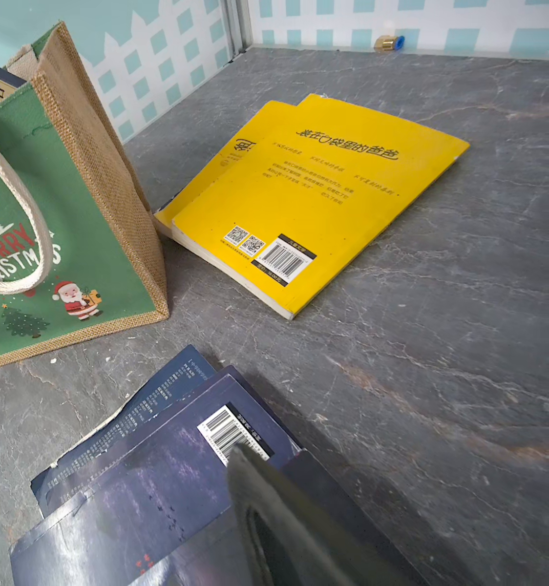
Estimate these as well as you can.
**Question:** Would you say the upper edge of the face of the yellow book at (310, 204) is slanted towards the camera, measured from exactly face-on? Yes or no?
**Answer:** no

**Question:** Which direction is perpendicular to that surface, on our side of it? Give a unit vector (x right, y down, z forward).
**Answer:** [0.12, -0.45, -0.89]

